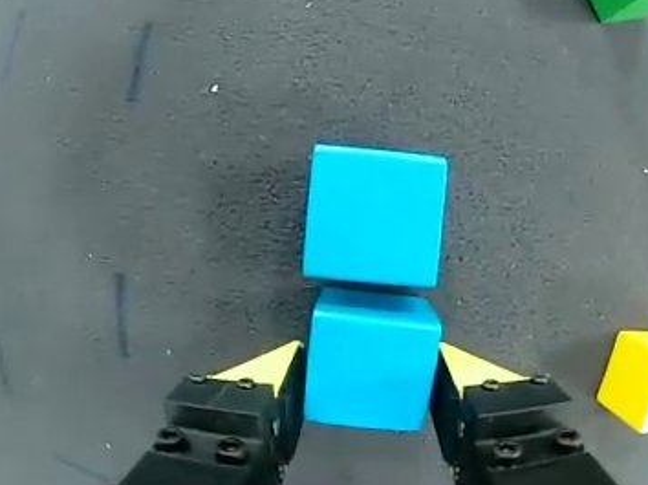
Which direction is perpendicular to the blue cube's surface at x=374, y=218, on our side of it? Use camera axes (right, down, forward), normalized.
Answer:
(-0.09, 0.08, -0.99)
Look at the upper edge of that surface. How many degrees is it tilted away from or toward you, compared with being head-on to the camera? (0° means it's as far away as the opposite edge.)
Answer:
1 deg toward me.
